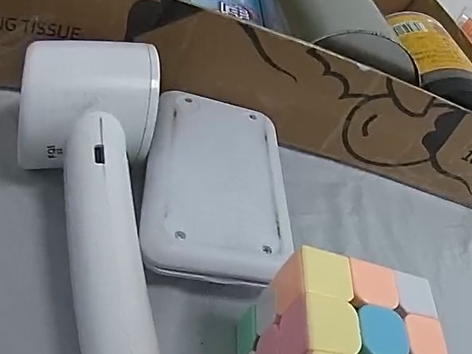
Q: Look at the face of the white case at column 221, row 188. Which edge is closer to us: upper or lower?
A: lower
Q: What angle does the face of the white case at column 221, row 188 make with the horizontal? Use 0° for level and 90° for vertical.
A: 1 degree
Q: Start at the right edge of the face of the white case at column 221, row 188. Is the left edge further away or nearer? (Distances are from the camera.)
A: nearer
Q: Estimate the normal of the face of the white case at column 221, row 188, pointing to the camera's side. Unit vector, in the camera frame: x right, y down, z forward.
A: (0.35, -0.66, -0.66)
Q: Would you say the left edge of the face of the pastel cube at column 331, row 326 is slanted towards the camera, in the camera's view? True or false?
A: true
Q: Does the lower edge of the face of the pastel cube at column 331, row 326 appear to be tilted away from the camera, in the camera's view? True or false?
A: false
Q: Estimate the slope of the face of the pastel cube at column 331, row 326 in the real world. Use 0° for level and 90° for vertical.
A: 3 degrees
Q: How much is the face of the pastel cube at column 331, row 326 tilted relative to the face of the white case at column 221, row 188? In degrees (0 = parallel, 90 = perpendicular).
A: 2 degrees
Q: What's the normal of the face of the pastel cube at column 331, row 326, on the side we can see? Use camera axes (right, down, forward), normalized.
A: (0.31, -0.67, -0.67)
